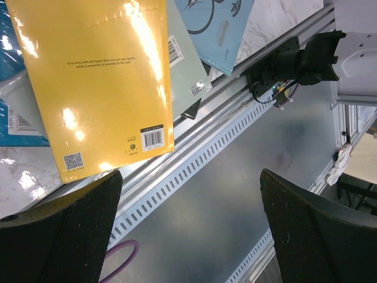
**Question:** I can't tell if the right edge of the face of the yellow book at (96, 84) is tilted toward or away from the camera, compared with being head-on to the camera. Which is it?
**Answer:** Away.

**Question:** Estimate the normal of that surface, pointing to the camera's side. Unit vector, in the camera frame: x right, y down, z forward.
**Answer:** [0.51, 0.34, -0.79]

